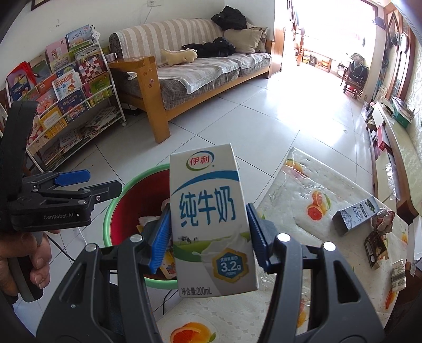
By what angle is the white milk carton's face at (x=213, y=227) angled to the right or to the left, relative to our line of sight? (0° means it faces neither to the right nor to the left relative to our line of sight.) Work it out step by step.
Normal (right, down, forward): (-0.13, -0.43, -0.89)
Result: Left by 7 degrees
